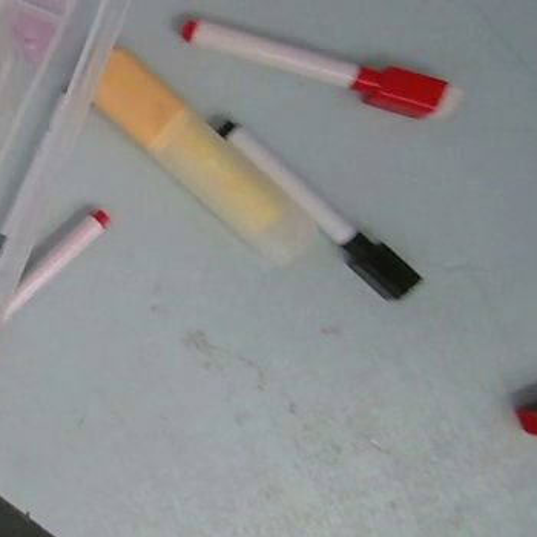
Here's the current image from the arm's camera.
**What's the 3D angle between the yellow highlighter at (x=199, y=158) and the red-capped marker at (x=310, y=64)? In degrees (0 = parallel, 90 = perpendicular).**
22 deg

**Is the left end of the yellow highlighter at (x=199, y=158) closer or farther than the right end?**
closer

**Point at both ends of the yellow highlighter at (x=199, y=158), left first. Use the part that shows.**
(x=100, y=68) and (x=301, y=252)

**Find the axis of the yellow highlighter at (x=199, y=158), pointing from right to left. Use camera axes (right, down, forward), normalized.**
(-0.66, -0.68, -0.31)

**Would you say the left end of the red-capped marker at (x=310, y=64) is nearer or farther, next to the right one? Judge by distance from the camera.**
nearer

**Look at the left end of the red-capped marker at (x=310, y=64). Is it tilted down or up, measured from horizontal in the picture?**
up

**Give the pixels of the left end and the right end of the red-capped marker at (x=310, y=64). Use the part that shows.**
(x=182, y=24) and (x=457, y=107)

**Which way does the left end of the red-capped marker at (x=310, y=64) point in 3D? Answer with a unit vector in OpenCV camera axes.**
(-0.89, -0.38, -0.26)

